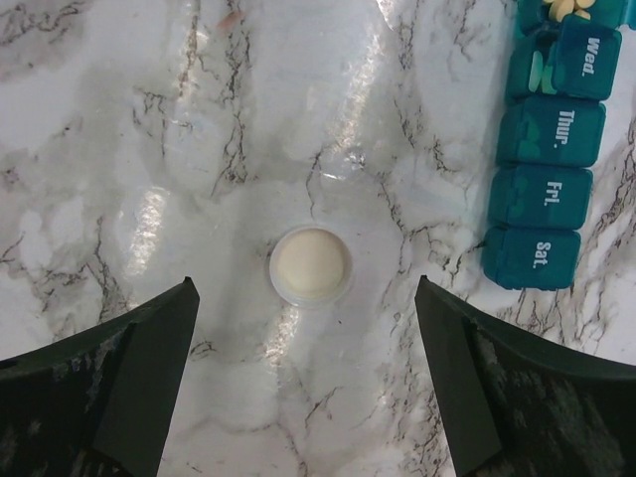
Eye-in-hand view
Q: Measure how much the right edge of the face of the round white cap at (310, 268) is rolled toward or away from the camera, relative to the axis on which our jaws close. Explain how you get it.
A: Normal (right, down, forward): (0.09, 0.18, -0.98)
Line between the fingertips: (1.00, -0.01, -0.01)
Result: 6 deg away from the camera
